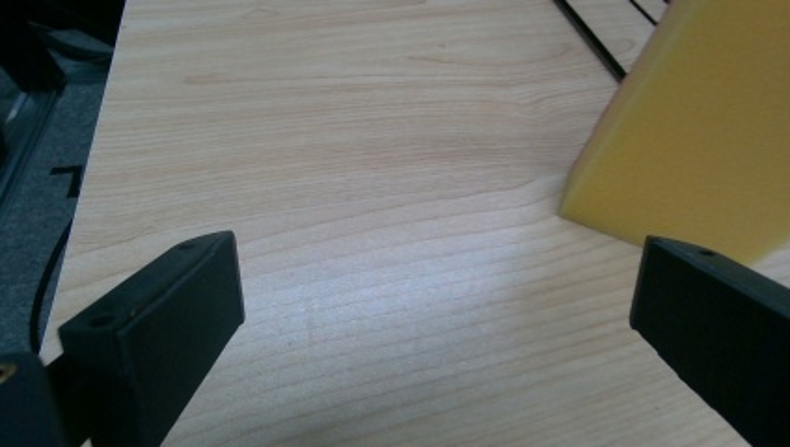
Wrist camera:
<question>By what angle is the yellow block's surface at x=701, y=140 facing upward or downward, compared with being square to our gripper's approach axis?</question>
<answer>36° down</answer>
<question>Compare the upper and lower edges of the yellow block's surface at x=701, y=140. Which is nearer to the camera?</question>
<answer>upper</answer>
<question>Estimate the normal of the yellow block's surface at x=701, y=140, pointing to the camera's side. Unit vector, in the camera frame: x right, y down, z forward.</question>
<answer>[-0.41, 0.73, -0.55]</answer>
